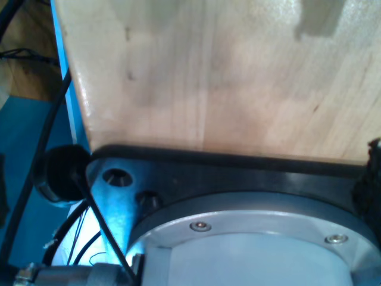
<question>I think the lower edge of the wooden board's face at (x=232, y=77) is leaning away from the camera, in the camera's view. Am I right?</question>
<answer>Yes.</answer>
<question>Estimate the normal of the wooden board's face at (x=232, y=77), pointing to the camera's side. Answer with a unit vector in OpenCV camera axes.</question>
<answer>(-0.07, 0.73, -0.68)</answer>
